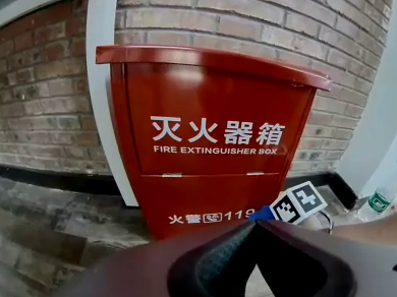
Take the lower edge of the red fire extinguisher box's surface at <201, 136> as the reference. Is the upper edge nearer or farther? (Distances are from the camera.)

nearer

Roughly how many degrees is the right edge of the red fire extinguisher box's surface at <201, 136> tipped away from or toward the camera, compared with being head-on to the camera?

toward the camera by 3 degrees

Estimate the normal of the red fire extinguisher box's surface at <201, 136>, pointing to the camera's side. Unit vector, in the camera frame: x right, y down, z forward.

(-0.05, 0.54, -0.84)

